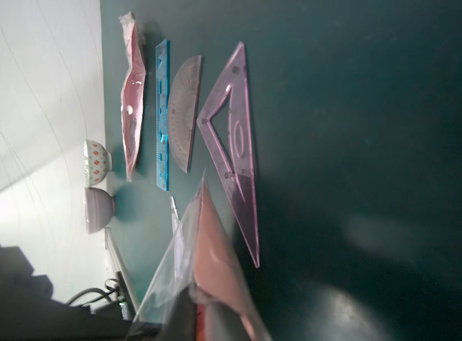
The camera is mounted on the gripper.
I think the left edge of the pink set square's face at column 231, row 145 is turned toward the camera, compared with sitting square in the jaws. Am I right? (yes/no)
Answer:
no
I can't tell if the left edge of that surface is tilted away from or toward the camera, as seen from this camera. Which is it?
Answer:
away from the camera
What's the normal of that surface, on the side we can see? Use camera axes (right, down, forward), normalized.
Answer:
x=-0.71, y=0.06, z=-0.71
